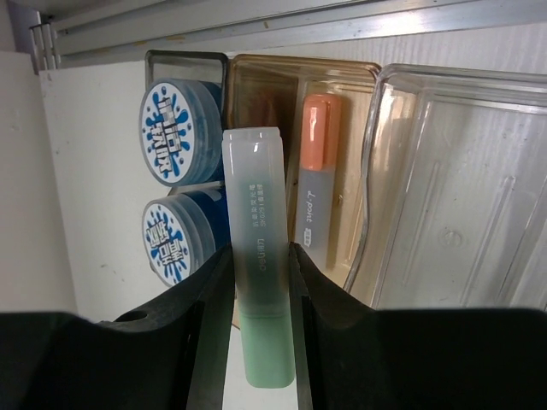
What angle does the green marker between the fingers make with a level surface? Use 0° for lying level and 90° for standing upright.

0°

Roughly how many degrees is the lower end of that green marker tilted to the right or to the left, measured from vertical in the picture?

right by 4°

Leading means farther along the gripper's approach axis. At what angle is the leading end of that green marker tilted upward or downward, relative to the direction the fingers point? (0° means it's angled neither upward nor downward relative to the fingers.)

up by 52°

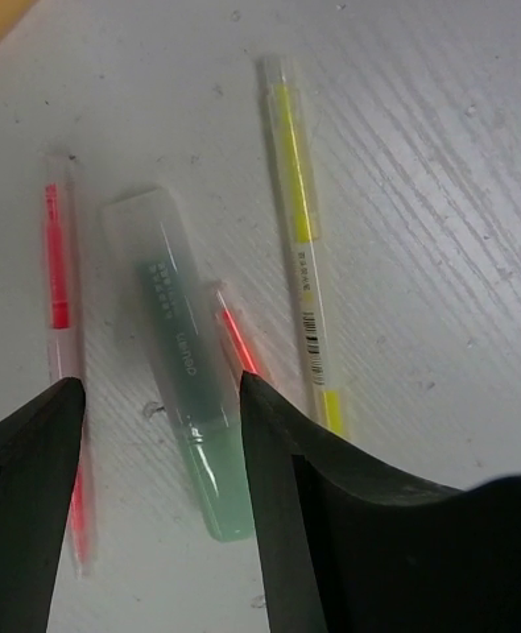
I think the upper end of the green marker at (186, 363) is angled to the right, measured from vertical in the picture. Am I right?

no

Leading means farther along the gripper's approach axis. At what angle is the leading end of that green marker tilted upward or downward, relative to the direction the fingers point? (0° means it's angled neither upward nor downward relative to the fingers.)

up by 51°

